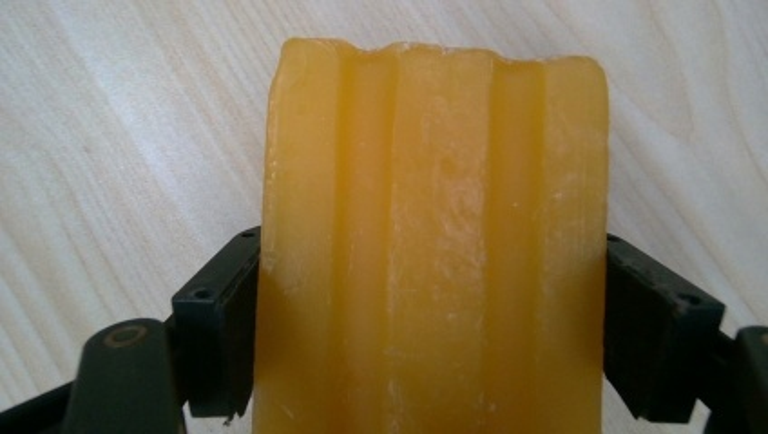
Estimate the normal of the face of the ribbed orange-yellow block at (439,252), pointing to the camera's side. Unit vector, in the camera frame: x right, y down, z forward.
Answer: (0.00, -0.03, -1.00)
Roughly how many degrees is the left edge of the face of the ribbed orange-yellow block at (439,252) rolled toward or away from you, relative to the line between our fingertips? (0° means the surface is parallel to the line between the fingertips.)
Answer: 1 deg away
